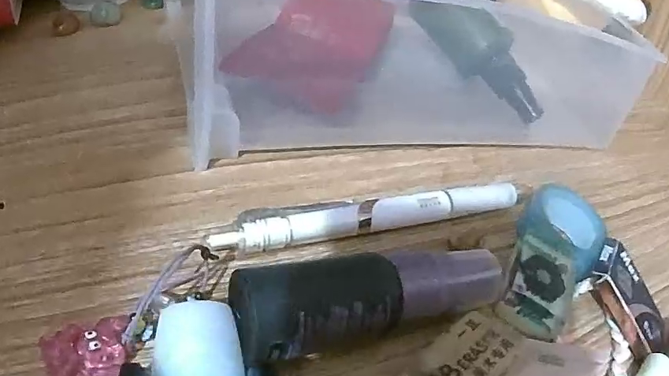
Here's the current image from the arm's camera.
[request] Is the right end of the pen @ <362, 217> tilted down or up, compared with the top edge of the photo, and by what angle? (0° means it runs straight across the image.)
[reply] up by 10°
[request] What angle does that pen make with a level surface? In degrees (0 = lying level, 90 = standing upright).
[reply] 1°
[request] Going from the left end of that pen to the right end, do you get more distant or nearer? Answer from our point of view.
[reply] more distant
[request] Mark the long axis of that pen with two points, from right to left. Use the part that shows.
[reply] <517, 191> and <205, 245>
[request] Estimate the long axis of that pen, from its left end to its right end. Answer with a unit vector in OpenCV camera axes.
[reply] x=0.90, y=-0.14, z=0.40
